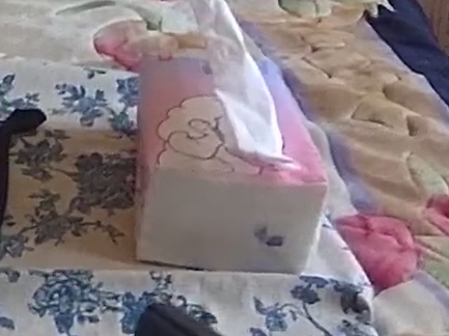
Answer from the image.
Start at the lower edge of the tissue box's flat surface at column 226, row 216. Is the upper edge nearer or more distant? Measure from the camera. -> nearer
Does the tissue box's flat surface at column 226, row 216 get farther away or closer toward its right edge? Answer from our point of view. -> farther away
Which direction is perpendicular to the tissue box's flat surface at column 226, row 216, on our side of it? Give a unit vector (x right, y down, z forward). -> (0.15, 0.38, -0.91)
